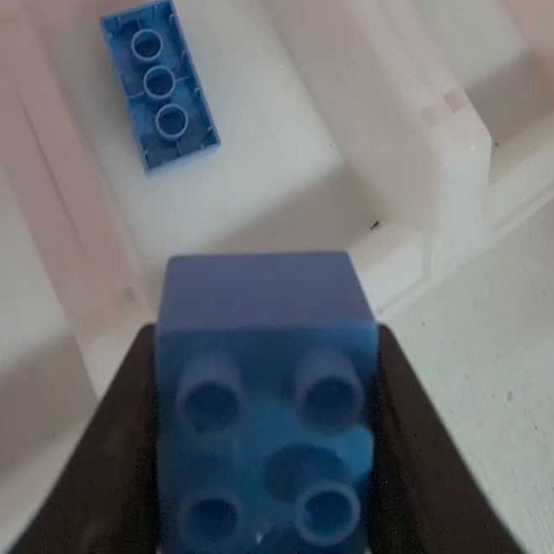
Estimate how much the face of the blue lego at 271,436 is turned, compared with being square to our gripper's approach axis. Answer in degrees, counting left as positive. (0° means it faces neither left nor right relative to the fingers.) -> -2
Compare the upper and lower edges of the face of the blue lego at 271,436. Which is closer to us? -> upper
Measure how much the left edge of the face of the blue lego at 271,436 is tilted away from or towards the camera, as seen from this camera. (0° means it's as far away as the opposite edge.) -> 5° towards
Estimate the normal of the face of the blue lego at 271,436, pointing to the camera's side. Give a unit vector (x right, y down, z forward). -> (0.08, 0.46, -0.88)
